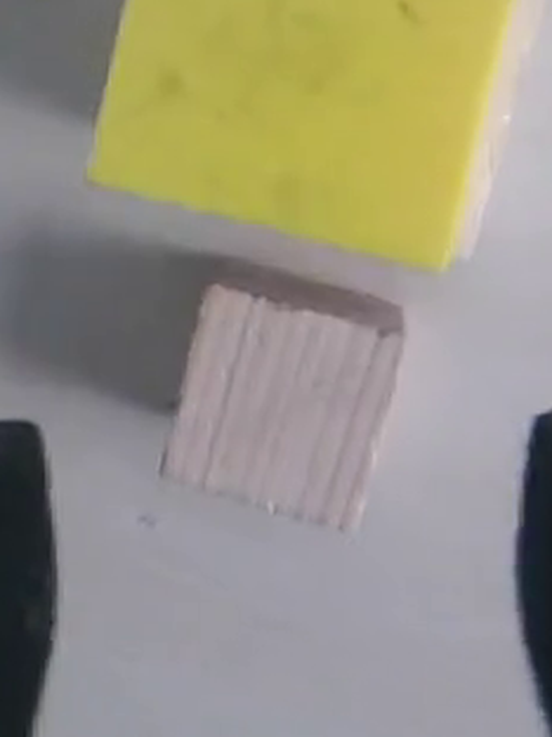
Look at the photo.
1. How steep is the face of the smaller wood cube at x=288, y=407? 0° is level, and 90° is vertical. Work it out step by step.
Normal (right, down, forward): [-0.11, 0.21, -0.97]
Up: [-0.11, 0.21, -0.97]
Result: 0 degrees.
